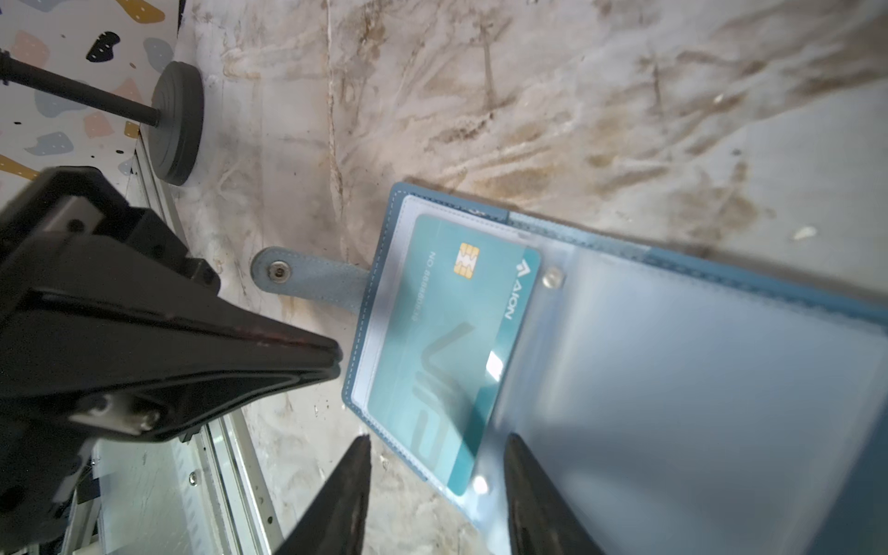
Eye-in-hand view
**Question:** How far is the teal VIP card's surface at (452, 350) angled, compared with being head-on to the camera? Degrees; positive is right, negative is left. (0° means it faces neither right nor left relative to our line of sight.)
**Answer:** -34

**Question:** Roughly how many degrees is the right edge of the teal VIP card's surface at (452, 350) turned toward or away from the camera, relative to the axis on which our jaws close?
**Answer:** 37° toward.

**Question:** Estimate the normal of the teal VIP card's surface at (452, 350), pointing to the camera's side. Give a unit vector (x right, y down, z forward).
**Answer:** x=-0.58, y=-0.05, z=-0.81

